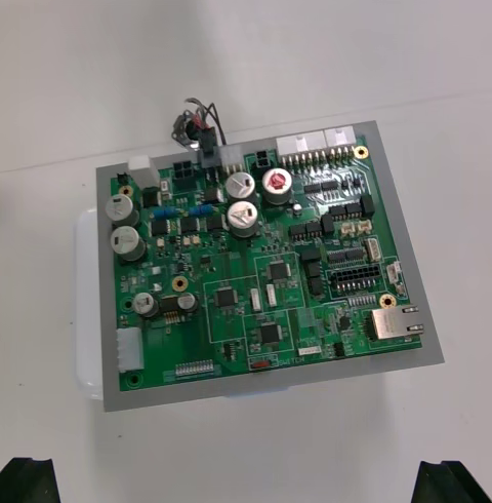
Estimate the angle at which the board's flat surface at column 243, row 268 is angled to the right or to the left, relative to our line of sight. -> to the left by 5 deg
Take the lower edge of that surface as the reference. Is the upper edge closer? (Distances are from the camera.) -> no
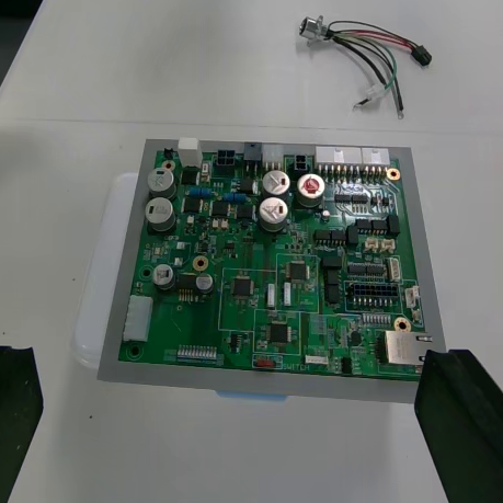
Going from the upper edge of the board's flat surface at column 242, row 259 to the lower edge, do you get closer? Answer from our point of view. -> yes
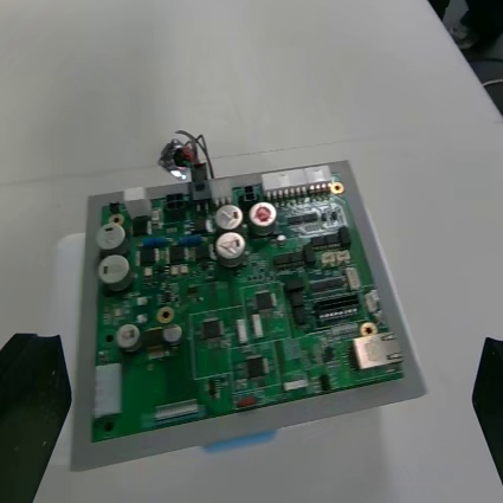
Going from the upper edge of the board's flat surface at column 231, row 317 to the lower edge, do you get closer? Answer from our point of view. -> yes
